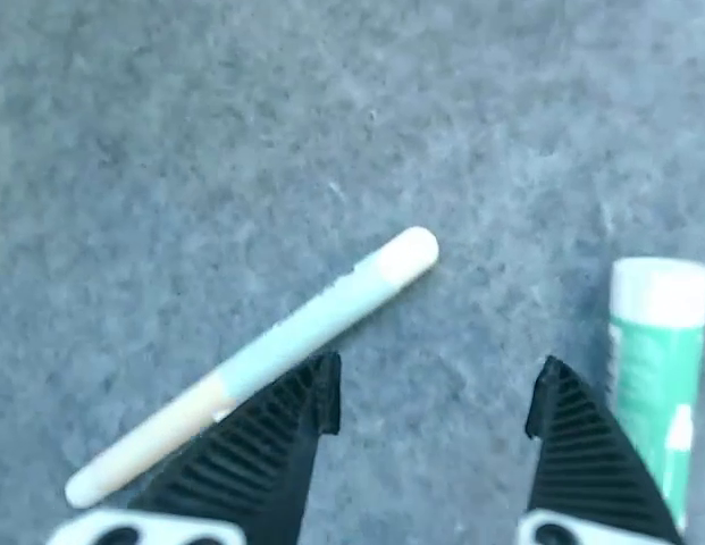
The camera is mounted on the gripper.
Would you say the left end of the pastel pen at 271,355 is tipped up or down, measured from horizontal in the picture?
Down.
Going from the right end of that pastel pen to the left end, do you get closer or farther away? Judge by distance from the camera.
Farther away.
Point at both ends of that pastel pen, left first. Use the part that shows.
68,501 and 434,236
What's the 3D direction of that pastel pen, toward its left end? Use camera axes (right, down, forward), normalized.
(-0.77, 0.57, 0.28)
